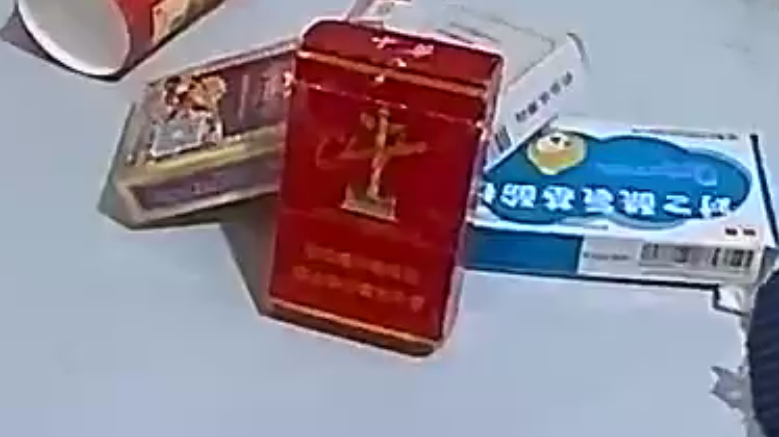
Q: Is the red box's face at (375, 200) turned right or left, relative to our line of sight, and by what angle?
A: Left by 16 degrees
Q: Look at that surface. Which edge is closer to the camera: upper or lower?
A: The upper edge
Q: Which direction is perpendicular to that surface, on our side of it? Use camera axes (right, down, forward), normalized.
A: x=-0.25, y=0.43, z=-0.87
